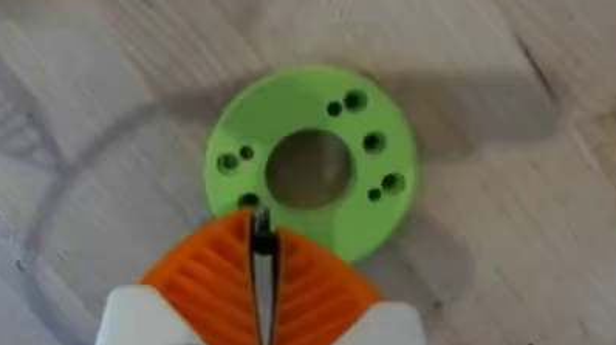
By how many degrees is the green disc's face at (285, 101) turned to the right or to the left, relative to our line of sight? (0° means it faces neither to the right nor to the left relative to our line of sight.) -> 1 deg to the right
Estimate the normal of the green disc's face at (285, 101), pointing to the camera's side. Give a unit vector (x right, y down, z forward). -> (0.06, 0.11, -0.99)
